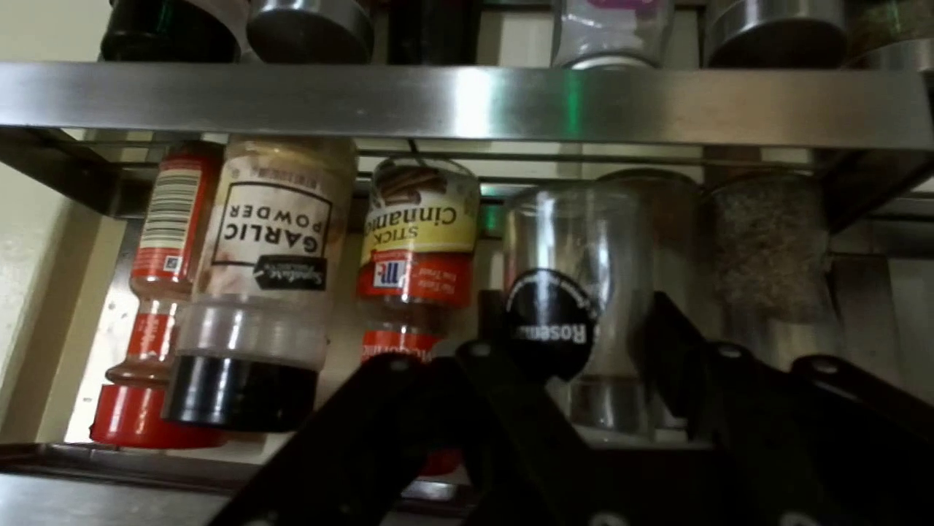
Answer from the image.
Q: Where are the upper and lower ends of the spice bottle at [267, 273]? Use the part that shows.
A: [301, 124] and [231, 429]
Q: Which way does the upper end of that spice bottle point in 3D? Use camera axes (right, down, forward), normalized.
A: (0.12, -0.96, 0.26)
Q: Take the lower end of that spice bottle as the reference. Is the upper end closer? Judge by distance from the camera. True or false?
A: False
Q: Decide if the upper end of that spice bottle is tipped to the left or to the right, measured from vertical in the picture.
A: To the right
